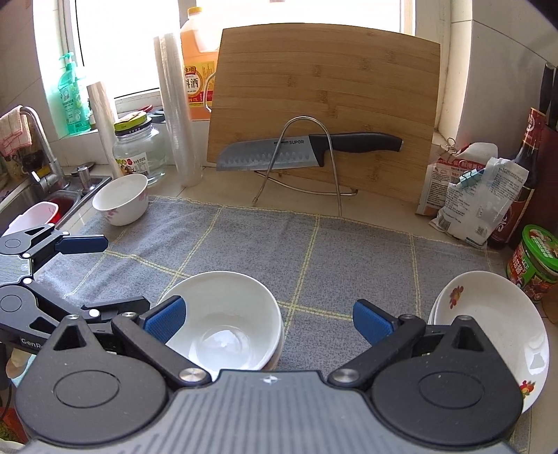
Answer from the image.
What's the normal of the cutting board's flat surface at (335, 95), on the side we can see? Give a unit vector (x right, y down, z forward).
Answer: (-0.35, 0.28, -0.90)
